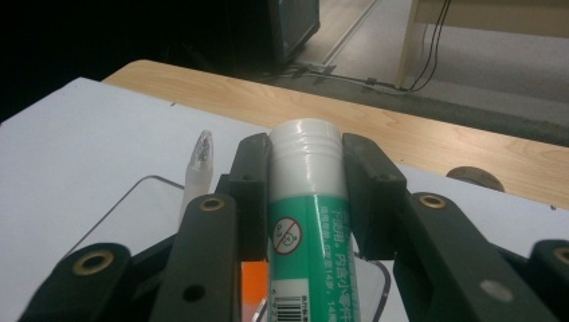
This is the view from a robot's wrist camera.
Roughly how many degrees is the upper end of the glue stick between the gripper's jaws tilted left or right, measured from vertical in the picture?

0 degrees

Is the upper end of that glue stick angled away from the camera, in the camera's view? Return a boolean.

true

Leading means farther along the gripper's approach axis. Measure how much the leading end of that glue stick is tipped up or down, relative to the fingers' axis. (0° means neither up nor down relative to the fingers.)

46 degrees up

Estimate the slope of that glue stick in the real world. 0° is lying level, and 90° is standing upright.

16 degrees

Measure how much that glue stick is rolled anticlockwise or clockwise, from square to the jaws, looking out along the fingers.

2 degrees clockwise

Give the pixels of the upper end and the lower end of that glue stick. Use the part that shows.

(307, 118) and (308, 321)

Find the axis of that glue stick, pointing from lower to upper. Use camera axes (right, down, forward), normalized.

x=0.03, y=-0.89, z=0.46

